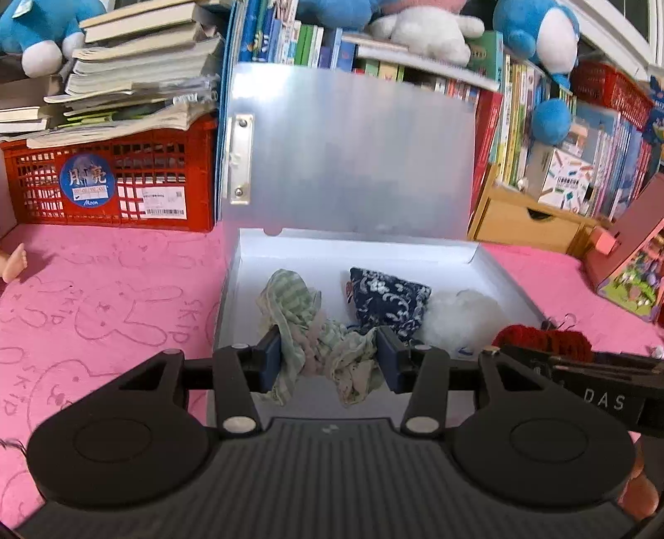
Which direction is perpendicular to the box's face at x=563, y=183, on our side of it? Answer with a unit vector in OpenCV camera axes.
[0.04, 0.54, -0.84]
